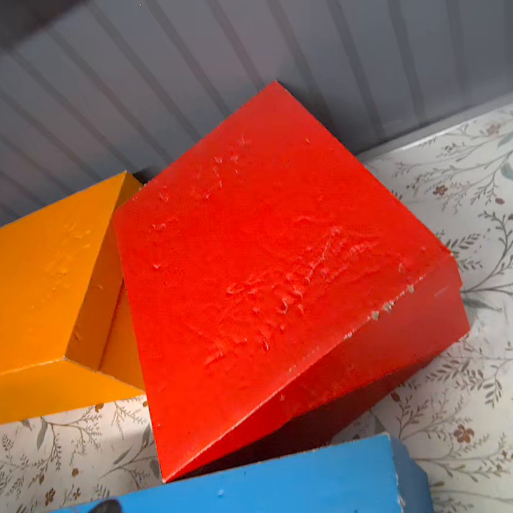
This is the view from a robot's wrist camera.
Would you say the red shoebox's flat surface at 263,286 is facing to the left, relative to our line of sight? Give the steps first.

Normal (right, down, forward): (-0.53, -0.55, -0.65)
Result: yes

